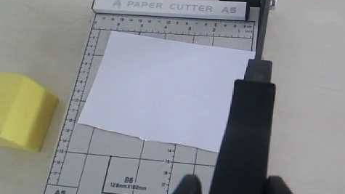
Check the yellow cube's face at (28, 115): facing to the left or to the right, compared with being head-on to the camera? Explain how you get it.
Normal (right, down, forward): (0.93, 0.13, -0.35)
Result: to the right
